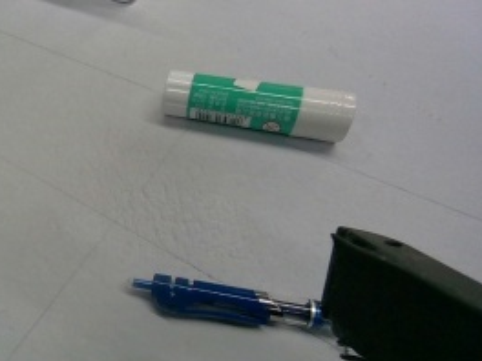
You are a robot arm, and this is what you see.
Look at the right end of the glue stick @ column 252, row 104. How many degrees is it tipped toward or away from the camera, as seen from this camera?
2° away
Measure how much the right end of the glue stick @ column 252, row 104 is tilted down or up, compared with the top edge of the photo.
9° down
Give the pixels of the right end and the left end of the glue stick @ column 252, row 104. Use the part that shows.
column 352, row 119 and column 164, row 91
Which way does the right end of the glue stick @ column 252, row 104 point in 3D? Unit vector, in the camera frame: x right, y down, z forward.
(0.97, 0.22, 0.05)
